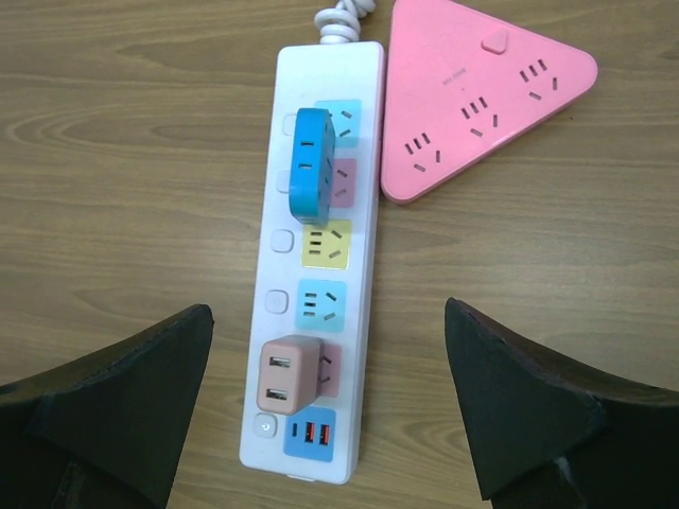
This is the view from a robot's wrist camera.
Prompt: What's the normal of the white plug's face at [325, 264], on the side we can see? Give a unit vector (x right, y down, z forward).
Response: (-0.23, -0.10, -0.97)

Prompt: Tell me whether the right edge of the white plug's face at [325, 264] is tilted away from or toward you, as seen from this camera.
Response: toward me

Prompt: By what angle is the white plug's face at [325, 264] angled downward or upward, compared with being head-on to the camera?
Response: 5 deg upward

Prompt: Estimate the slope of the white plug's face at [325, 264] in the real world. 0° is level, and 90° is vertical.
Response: 0 deg

